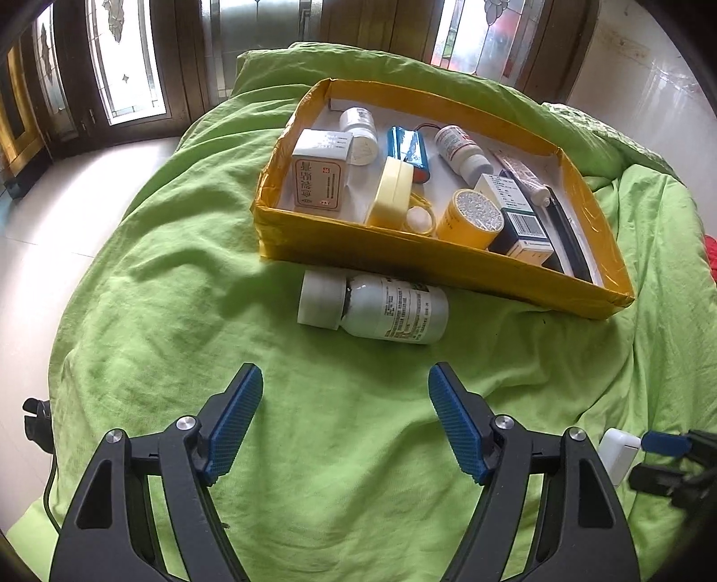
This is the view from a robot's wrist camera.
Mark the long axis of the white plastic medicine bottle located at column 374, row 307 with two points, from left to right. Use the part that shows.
column 300, row 294 and column 447, row 319
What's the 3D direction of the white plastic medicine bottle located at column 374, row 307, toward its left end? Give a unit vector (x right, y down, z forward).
(-0.98, -0.18, -0.10)
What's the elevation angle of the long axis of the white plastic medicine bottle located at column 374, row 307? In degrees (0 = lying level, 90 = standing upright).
2 degrees.
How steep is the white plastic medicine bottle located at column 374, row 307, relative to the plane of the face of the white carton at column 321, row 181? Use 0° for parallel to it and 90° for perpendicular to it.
1 degree.
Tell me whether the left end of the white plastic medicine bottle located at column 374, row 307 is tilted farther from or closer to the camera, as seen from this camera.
Closer.
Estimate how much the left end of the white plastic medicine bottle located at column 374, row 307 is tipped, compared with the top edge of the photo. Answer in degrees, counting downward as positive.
-10
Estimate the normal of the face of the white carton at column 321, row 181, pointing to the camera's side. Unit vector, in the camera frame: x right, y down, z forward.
(-0.08, 0.87, -0.49)
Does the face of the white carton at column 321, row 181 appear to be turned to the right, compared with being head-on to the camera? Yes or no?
No.
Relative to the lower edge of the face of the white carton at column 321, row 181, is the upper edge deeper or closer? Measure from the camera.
Closer.
